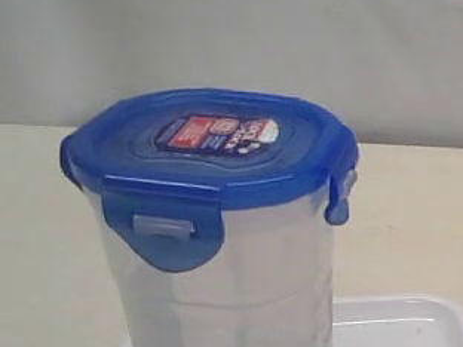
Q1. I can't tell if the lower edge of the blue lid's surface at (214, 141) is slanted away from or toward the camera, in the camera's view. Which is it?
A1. Toward the camera

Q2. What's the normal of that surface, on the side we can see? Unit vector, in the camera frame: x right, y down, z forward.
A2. (-0.07, -0.90, -0.42)

